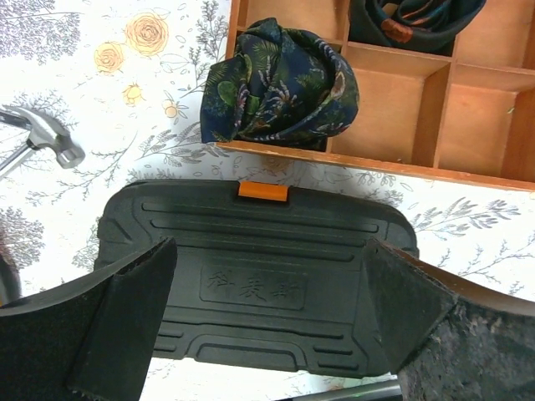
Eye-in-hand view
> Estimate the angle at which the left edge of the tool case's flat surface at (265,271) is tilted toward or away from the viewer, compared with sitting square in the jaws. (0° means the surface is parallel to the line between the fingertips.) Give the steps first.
Normal (right, down, forward): (-0.02, 0.08, -1.00)
Line between the fingertips: (1.00, 0.00, -0.02)
Result: 0 degrees
